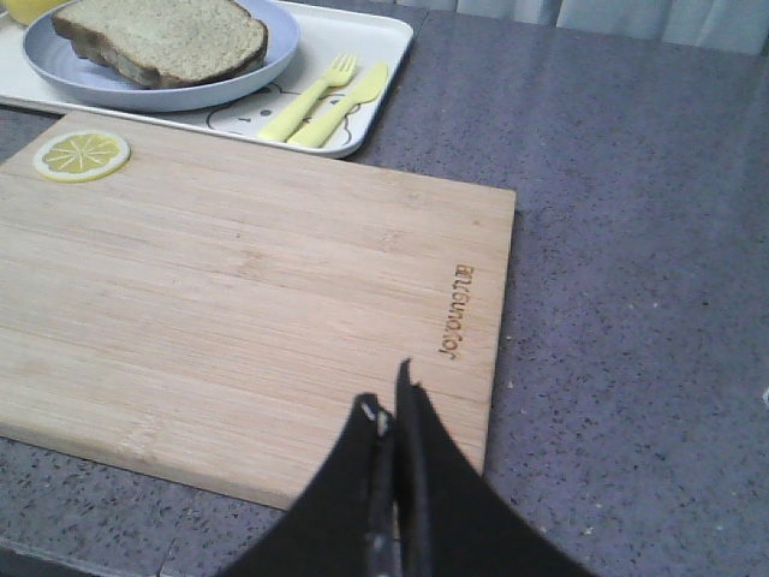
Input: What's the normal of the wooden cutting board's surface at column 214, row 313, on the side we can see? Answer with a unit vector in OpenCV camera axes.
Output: [0.06, -0.70, -0.71]
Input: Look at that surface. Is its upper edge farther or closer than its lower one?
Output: farther
